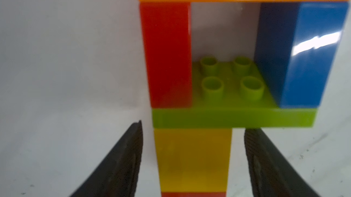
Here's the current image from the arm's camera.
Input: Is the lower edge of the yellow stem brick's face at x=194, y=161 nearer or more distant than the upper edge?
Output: More distant.
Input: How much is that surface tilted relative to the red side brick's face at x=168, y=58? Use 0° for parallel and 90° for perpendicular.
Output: 0 degrees.
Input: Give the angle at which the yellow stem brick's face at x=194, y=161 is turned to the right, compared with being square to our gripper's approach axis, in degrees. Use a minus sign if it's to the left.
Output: 1
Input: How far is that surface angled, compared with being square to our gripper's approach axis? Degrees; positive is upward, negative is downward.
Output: 5
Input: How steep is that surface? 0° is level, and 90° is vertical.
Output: 2 degrees.
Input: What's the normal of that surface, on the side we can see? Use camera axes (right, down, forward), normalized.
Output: (-0.06, 0.65, -0.76)
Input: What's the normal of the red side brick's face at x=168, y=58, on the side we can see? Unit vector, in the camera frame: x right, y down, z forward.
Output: (-0.05, 0.66, -0.75)
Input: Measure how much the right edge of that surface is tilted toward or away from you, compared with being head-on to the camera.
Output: Toward me by 6 degrees.
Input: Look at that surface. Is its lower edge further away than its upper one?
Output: Yes.
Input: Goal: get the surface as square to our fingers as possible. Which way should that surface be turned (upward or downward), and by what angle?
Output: Turn it downward by 5 degrees.
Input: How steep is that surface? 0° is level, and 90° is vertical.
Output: 2 degrees.
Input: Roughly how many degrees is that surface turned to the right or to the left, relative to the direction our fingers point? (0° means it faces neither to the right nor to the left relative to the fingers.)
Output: To the right by 2 degrees.
